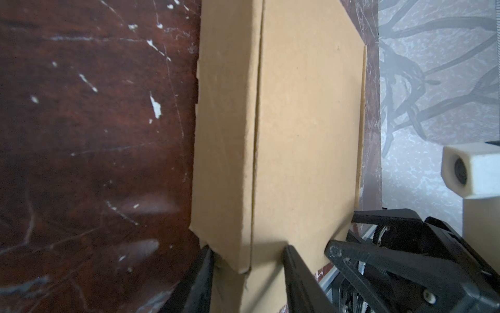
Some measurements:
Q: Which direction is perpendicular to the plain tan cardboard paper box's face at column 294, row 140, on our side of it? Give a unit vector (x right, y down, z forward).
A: x=0.71, y=0.05, z=-0.71
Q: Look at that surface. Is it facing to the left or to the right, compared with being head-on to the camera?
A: To the right.
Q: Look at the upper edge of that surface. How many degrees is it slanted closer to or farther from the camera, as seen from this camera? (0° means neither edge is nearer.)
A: 0°.
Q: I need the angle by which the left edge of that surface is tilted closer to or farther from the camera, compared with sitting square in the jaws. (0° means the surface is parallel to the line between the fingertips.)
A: 44° closer to the camera.
